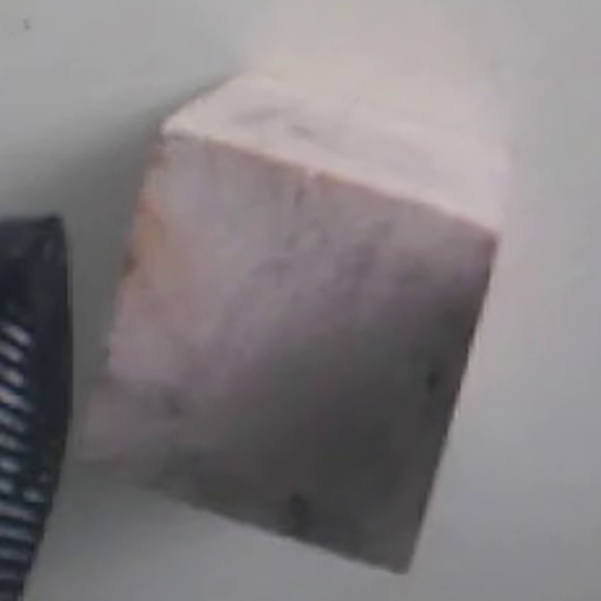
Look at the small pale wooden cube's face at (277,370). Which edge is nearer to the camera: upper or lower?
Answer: upper
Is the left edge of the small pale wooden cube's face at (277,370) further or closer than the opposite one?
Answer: further
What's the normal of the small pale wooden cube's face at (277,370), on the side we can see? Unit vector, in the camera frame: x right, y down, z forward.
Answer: x=-0.16, y=0.28, z=-0.95
